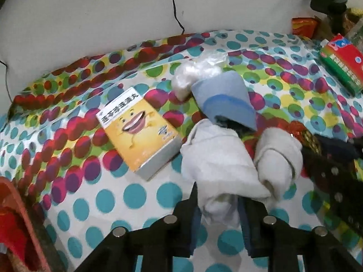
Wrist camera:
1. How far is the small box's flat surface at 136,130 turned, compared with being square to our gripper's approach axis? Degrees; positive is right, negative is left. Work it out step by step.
Normal (right, down, forward): (-0.12, -0.47, -0.87)
Fingers: (0.20, -0.23, 0.95)
Result: 5
